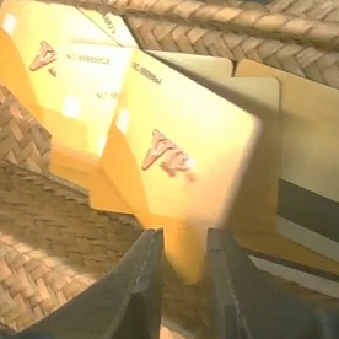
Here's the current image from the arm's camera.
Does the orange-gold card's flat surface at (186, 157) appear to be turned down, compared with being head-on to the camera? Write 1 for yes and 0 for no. 0
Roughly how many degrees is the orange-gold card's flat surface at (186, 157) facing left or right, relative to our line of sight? left by 37 degrees
